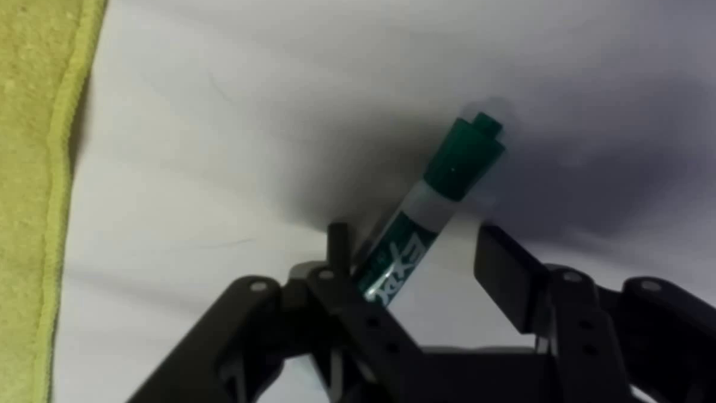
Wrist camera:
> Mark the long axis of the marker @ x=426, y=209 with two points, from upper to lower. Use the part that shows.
x=490, y=117 and x=364, y=297
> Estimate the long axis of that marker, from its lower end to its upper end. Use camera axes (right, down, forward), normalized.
(0.52, -0.81, -0.28)
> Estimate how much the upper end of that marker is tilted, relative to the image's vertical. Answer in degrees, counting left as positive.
-35
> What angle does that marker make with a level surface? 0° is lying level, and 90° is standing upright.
3 degrees
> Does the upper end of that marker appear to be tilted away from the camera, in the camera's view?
no
